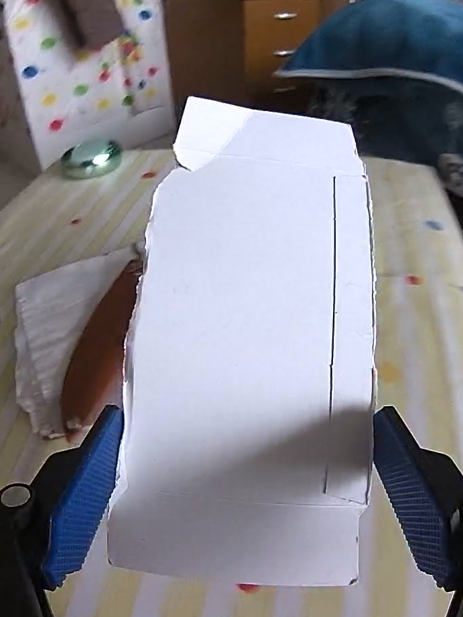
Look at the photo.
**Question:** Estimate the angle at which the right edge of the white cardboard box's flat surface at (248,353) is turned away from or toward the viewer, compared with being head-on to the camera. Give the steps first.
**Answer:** Normal (right, down, forward): (0.03, -0.36, -0.93)
Result: Away from the viewer by 4 degrees.

